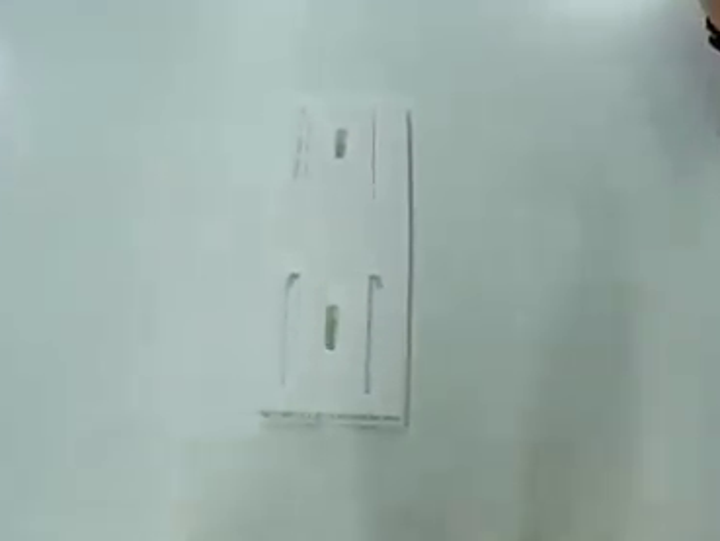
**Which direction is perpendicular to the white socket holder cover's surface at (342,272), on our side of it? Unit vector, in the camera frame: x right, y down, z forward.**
x=-0.01, y=-0.30, z=-0.95

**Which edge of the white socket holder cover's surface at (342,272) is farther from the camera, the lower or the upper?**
the upper edge

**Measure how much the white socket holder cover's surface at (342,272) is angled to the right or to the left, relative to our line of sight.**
to the left by 3 degrees

